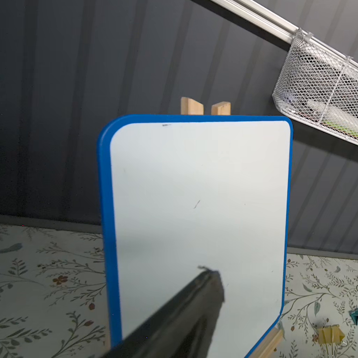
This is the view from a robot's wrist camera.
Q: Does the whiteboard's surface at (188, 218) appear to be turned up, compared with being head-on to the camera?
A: no
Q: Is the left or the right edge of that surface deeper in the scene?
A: right
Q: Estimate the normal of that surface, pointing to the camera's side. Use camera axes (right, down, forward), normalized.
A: x=0.53, y=0.20, z=-0.82
